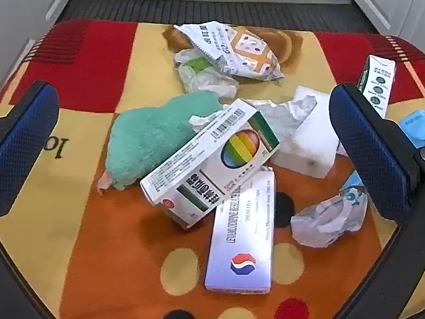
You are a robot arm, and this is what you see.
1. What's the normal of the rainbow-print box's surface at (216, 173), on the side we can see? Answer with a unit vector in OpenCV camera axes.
[0.49, 0.49, -0.72]
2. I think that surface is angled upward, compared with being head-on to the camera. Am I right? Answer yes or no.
no
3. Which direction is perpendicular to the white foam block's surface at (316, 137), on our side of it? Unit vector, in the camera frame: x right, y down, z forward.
[0.09, -0.48, -0.87]
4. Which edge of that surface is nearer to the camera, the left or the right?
the left edge
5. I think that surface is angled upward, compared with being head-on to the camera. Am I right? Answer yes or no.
yes
